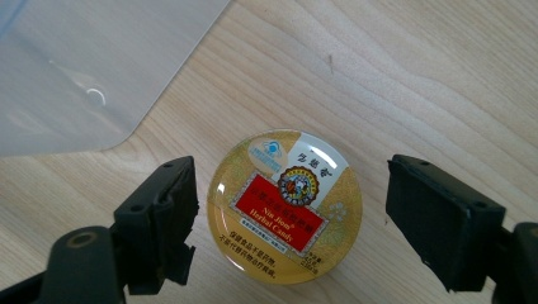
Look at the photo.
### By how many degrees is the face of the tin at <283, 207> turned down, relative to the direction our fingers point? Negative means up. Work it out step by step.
Normal (right, down, forward): [-0.02, -0.01, -1.00]
Fingers: [-0.01, -0.31, 0.95]
Result: -19

